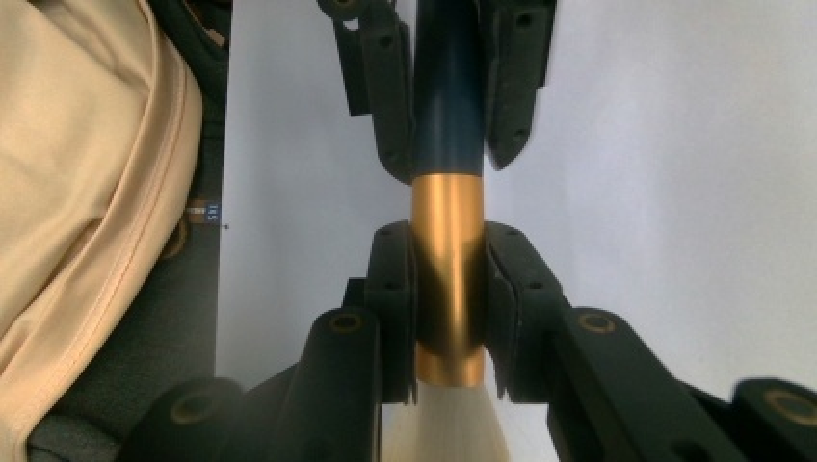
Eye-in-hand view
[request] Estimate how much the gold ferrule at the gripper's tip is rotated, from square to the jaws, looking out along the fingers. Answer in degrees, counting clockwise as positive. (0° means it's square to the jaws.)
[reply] -1
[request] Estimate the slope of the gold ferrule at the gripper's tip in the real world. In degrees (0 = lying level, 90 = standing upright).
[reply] 1°.
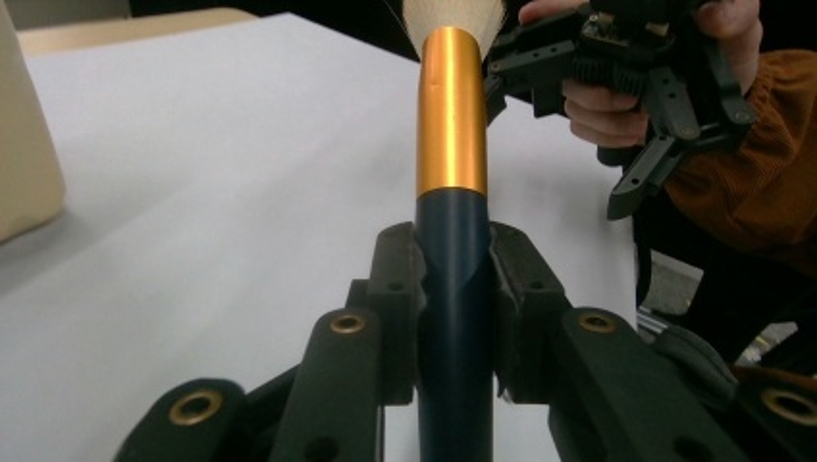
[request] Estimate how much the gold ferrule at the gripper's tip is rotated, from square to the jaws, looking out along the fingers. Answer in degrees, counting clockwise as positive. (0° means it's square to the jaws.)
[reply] 3
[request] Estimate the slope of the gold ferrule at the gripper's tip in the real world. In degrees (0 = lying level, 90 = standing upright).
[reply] 31°.
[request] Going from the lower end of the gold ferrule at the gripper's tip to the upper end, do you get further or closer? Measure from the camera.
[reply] Further.
